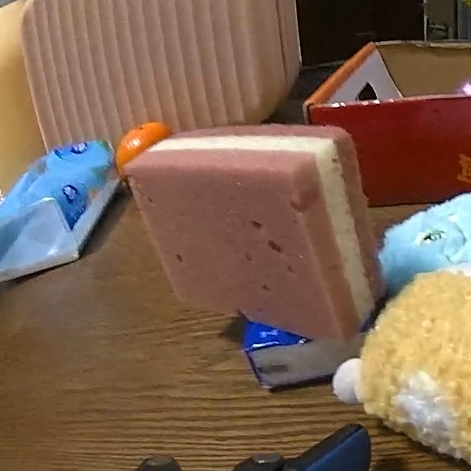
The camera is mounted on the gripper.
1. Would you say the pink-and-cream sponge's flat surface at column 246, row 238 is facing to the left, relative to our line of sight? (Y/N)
Y
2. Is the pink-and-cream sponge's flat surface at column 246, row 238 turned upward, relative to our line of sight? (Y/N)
N
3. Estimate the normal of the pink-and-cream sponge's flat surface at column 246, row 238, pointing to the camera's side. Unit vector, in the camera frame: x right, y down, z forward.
[-0.63, 0.55, -0.55]
